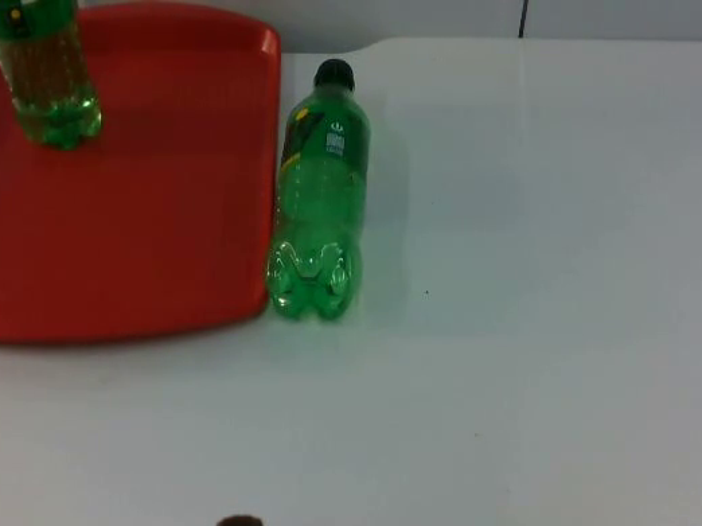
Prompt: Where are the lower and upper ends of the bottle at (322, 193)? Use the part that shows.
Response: (310, 319) and (335, 59)

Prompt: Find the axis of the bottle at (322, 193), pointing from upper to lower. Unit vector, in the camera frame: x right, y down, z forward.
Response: (-0.05, 0.77, -0.64)

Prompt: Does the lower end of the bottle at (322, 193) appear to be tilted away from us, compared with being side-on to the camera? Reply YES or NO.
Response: NO

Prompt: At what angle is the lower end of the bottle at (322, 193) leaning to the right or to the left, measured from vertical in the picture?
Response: left by 5 deg

